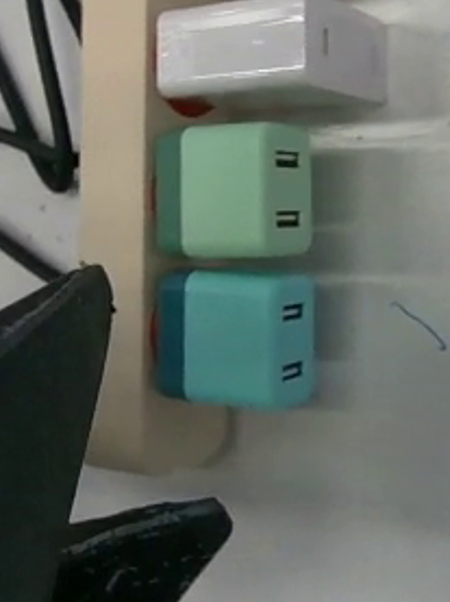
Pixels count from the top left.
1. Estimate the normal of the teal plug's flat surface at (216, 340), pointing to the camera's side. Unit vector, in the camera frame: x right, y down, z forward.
[-0.59, 0.06, -0.81]
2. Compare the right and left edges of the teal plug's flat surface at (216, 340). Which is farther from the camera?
Left
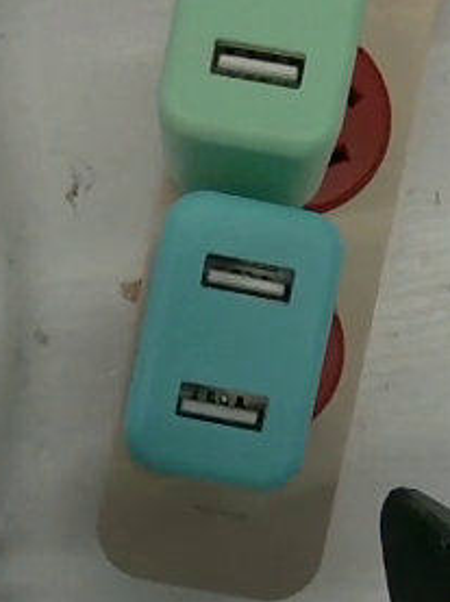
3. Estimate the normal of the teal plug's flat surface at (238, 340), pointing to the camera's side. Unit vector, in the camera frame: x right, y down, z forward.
[0.00, -0.05, -1.00]
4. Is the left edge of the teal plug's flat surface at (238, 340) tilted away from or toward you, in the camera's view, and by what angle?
Toward by 1 deg
